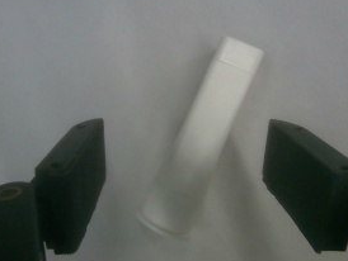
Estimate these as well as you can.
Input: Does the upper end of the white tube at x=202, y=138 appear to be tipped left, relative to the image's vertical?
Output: Nope
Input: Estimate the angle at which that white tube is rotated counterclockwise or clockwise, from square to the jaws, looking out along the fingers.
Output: Clockwise by 25°
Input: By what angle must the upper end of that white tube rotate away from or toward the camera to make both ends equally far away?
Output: Turn it toward the camera by 2°
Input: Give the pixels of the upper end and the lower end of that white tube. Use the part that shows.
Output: x=244, y=43 and x=160, y=233
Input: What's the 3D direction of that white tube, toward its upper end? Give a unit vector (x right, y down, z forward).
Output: [0.41, -0.91, 0.01]
